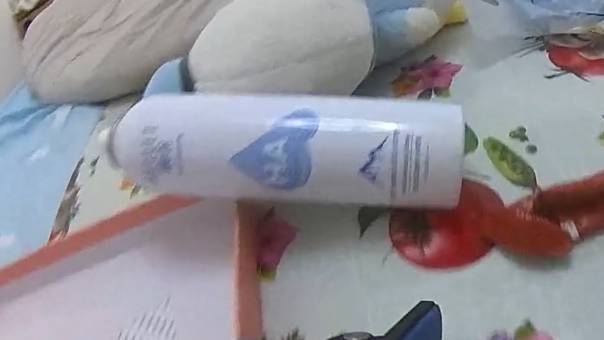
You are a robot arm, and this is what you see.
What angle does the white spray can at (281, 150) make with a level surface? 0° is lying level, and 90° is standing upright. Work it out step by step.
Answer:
Ends: left (105, 137); right (462, 165)
Axis, right to left (right, down, forward): (-0.97, -0.08, 0.23)
Up: (-0.35, -0.71, -0.61)
Result: 15 degrees
